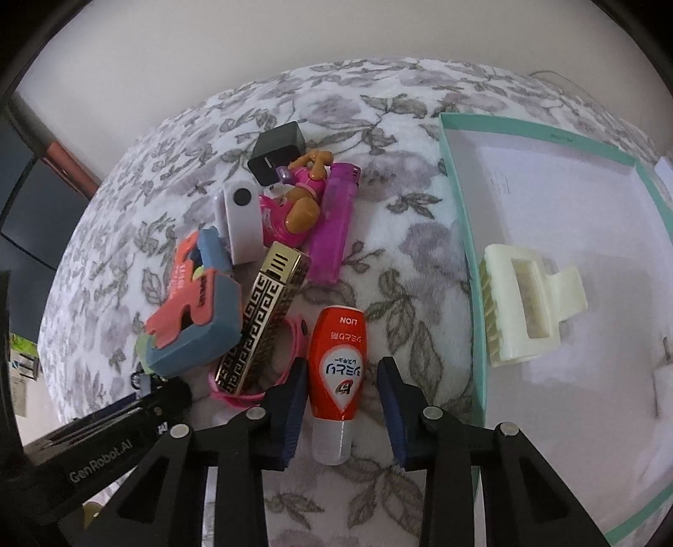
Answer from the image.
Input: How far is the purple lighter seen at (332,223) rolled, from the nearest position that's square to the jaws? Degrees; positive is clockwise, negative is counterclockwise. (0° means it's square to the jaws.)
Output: 11
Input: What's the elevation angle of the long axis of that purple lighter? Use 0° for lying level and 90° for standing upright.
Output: 11 degrees
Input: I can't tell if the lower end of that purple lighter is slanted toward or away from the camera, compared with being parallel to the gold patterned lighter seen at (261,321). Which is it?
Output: toward the camera
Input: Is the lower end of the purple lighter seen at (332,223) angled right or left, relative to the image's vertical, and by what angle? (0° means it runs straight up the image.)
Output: left by 12 degrees
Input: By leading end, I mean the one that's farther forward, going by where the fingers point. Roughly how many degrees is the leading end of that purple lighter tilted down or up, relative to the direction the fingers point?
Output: up by 68 degrees
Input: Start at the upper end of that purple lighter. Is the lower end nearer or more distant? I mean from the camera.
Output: nearer
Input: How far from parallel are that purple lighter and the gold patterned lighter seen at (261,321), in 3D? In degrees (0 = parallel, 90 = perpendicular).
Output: 20 degrees
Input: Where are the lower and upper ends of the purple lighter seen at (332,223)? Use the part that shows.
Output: (320,285) and (345,162)
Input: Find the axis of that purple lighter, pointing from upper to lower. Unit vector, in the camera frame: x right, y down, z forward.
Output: x=-0.18, y=0.96, z=-0.20
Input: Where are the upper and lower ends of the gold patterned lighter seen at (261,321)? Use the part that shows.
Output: (293,248) and (233,395)
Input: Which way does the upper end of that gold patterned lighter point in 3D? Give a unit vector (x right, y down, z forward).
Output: x=0.43, y=-0.90, z=-0.03
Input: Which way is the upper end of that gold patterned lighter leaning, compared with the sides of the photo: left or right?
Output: right
